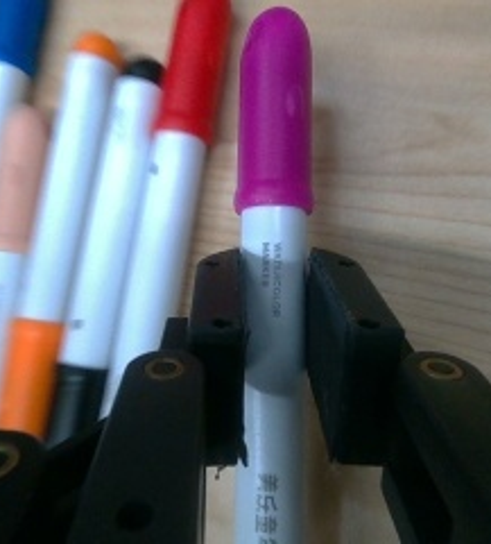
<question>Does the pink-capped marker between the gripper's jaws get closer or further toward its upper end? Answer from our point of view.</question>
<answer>further</answer>
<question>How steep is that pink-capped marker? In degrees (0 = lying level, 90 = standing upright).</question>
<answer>1 deg</answer>
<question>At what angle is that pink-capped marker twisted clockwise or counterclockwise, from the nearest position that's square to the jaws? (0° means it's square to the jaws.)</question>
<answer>1 deg CW</answer>
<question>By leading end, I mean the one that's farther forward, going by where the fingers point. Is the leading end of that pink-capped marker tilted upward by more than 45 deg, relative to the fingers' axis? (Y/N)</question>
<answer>Y</answer>
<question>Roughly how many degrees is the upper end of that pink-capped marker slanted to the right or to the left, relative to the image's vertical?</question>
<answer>0 deg</answer>
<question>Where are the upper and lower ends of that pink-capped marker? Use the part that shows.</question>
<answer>(275, 8) and (273, 543)</answer>
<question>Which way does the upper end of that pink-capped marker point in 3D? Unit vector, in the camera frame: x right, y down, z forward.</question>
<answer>[0.01, -0.99, 0.13]</answer>
